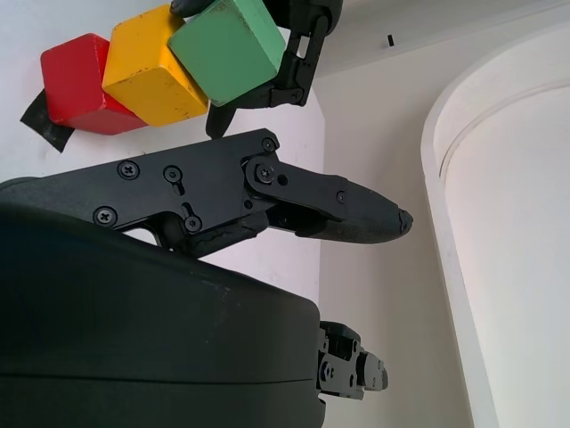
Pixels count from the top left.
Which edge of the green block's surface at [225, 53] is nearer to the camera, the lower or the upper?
upper
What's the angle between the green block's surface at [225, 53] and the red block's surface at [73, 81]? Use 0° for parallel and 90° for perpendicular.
49 degrees
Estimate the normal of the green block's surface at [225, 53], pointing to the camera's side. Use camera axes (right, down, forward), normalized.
[-0.05, 0.78, -0.62]
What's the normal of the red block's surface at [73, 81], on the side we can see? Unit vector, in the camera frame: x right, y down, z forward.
[-0.33, 0.07, -0.94]
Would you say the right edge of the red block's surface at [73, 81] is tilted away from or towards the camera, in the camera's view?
towards
